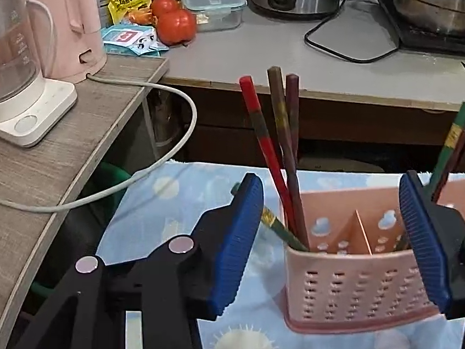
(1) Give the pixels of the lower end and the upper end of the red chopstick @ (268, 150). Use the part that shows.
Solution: (294, 223) and (244, 76)
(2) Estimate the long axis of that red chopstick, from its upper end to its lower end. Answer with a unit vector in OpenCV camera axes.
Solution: [0.32, 0.74, 0.59]
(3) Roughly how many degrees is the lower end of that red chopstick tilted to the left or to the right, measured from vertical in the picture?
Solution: 19 degrees to the right
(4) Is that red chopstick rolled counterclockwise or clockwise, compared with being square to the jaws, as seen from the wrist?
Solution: counterclockwise
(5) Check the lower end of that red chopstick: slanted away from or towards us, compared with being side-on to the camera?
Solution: away from us
